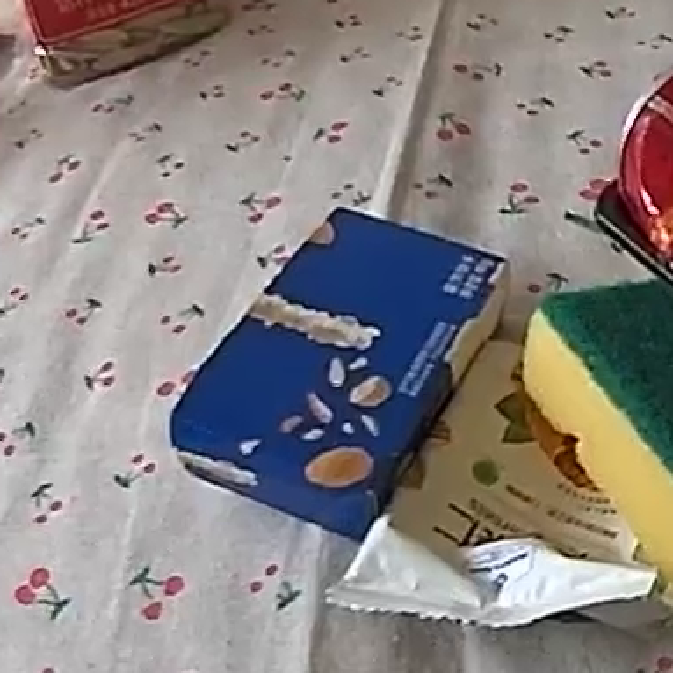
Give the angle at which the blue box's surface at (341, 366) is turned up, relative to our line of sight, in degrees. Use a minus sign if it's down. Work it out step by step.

Normal (right, down, forward): [-0.06, -0.69, -0.72]
Result: 43

